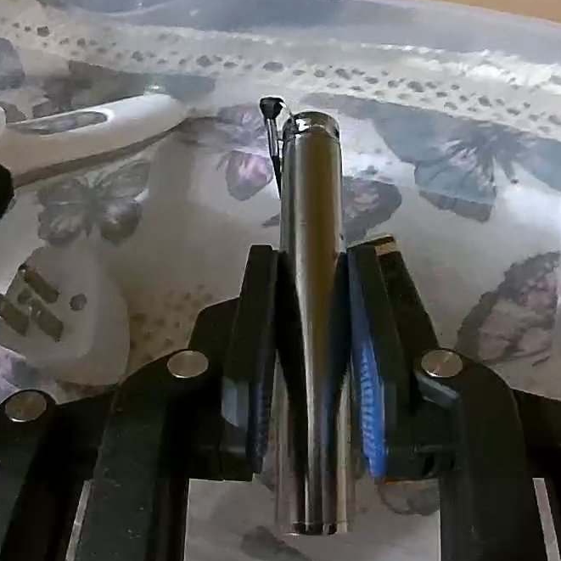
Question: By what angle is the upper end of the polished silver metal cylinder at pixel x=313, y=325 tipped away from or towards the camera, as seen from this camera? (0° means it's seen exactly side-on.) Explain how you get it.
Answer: Ends: upper x=308, y=112; lower x=318, y=534
Axis, lower to upper (right, down, forward): [0.01, -0.92, 0.39]
Result: 22° away from the camera

